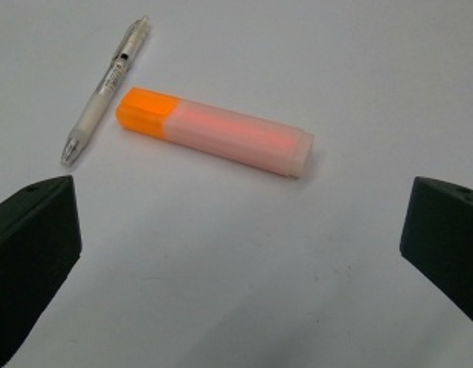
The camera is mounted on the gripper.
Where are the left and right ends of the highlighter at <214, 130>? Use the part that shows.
<118, 102> and <307, 158>
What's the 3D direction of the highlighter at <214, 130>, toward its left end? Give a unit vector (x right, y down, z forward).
(-0.92, -0.31, 0.24)
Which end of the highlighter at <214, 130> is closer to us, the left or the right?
Right
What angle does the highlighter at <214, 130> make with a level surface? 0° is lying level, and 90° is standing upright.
2 degrees
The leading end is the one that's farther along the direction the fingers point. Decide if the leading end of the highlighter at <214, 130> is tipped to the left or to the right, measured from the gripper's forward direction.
Left
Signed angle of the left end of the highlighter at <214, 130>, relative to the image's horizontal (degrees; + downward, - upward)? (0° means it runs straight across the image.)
-16
